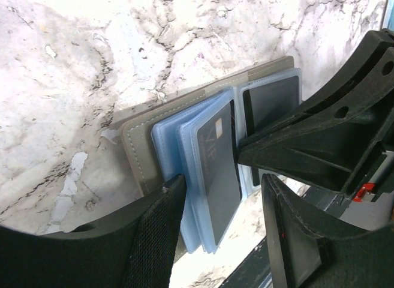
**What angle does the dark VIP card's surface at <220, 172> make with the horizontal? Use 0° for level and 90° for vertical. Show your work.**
Normal (right, down, forward): [0.81, 0.12, -0.57]
Up: [0.60, 0.24, -0.76]
Result: 18°

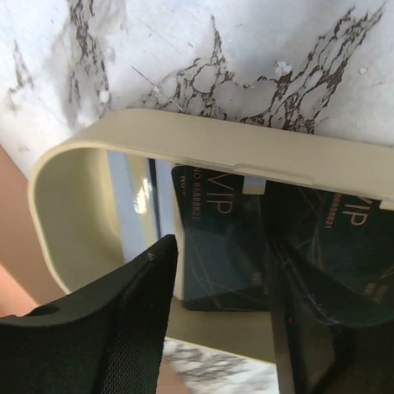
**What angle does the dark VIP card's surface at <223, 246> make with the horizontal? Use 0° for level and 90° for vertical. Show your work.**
Normal (right, down, forward): [-0.16, 0.50, -0.85]
Up: [-0.31, 0.54, -0.78]
Result: 10°

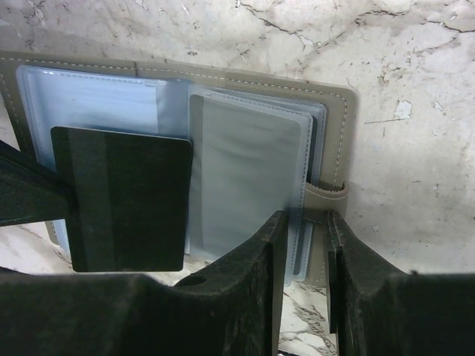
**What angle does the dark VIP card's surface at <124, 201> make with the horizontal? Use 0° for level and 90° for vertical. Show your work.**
Normal (right, down, forward): [0.03, 0.48, -0.88]
Up: [-0.44, 0.38, -0.81]
Result: 28°

